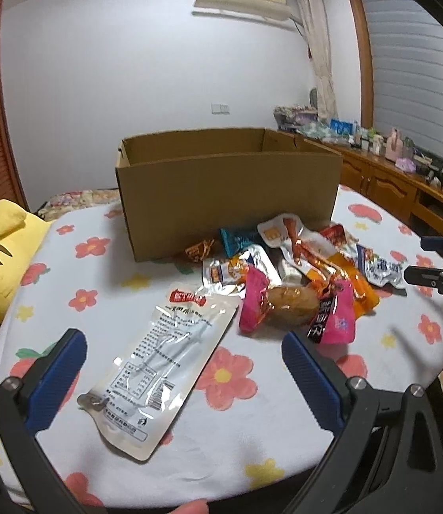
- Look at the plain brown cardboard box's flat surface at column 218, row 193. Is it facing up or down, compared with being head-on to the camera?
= down
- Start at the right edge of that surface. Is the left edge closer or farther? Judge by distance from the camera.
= closer
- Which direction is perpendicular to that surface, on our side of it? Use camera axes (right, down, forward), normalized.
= [0.34, 0.61, -0.72]
